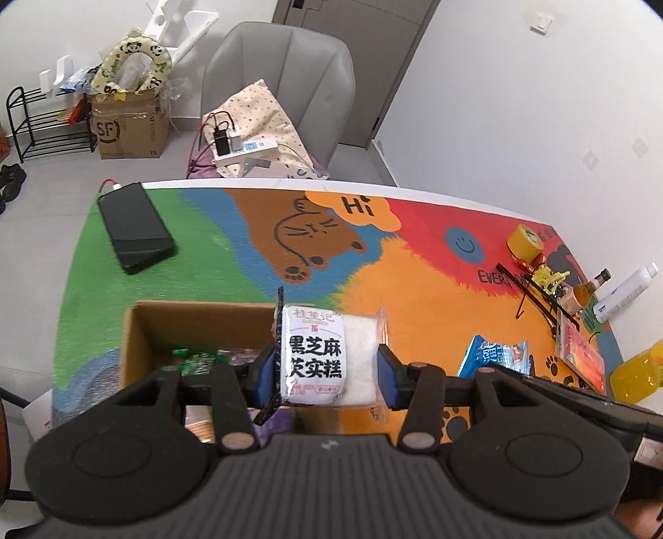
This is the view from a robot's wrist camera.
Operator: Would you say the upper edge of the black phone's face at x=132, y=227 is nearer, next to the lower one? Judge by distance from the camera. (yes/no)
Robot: No.
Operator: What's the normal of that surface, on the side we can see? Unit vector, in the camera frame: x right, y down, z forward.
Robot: x=0.29, y=-0.59, z=-0.75
